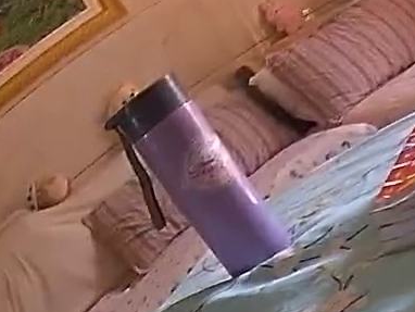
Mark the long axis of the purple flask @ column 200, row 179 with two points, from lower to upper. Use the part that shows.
column 268, row 264 and column 134, row 94

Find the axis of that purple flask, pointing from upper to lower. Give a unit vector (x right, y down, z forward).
[0.63, 0.78, 0.00]

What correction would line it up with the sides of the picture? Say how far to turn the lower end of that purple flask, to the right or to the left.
turn it left by 38 degrees

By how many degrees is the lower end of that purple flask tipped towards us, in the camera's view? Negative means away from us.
-1

